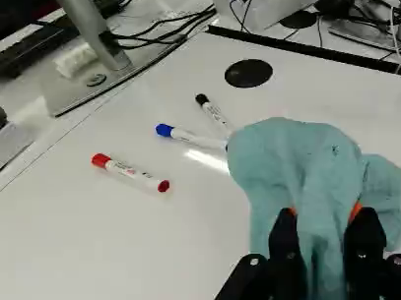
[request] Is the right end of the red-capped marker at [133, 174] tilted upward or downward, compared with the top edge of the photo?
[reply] Downward
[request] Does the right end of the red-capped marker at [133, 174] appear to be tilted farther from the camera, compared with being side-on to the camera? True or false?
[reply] False
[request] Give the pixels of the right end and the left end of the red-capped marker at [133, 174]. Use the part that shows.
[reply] [168, 188] and [93, 157]
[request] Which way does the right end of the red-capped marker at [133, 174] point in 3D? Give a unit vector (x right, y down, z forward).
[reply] x=0.72, y=0.27, z=-0.64
